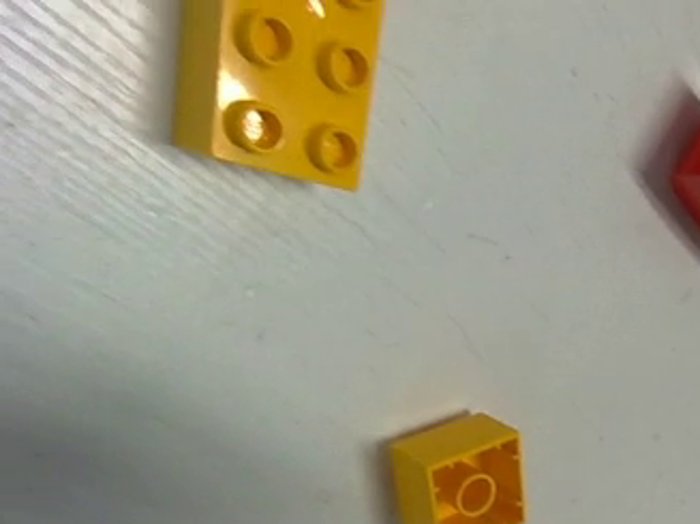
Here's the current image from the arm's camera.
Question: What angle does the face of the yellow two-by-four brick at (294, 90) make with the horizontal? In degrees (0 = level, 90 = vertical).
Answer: 1 degree

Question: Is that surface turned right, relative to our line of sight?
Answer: Yep

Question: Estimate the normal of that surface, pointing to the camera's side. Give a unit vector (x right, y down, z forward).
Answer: x=0.48, y=0.19, z=-0.86

